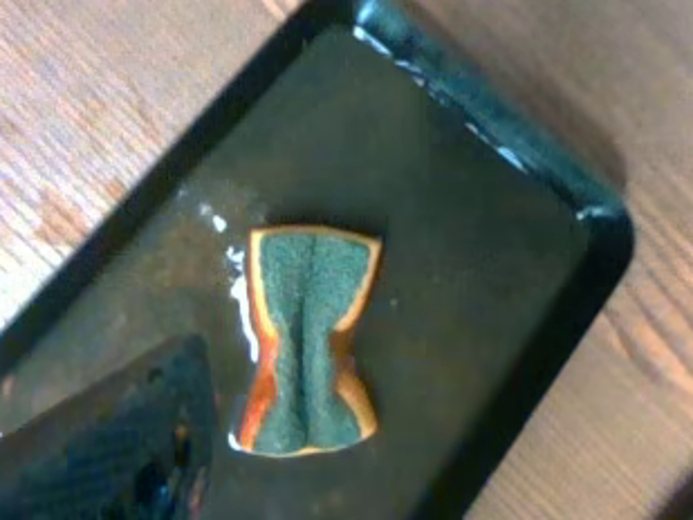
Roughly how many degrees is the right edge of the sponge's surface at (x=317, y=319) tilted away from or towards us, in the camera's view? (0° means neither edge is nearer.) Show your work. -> Normal (right, down, forward): (0.07, 0.03, -1.00)
Result: Away from us by 2 degrees
